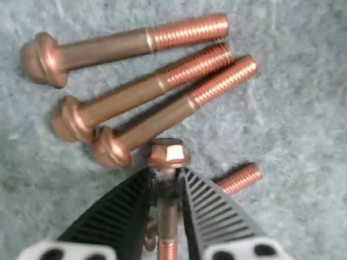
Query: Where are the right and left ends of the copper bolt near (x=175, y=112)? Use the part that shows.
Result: (x=254, y=61) and (x=97, y=161)
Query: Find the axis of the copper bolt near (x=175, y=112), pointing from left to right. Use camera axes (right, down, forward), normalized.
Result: [0.83, -0.52, -0.18]
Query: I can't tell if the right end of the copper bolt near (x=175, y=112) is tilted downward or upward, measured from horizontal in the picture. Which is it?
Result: Up.
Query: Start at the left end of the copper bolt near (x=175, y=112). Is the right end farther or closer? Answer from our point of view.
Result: Closer.
